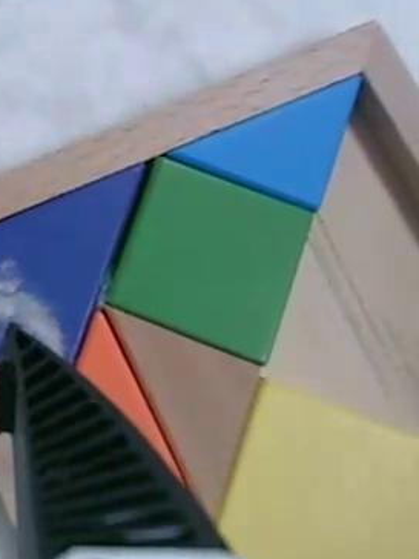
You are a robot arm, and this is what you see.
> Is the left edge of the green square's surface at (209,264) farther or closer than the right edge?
Closer.
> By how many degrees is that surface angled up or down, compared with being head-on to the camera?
Up by 10 degrees.
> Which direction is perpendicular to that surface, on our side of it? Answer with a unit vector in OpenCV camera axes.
x=0.35, y=-0.15, z=-0.93
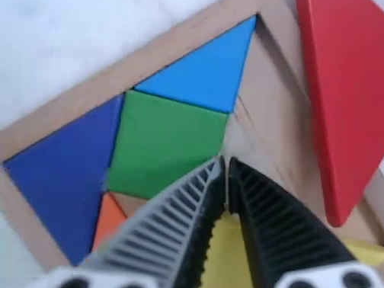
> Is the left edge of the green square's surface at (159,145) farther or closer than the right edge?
Farther.
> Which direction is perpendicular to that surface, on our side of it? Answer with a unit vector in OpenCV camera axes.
x=-0.10, y=0.15, z=-0.98
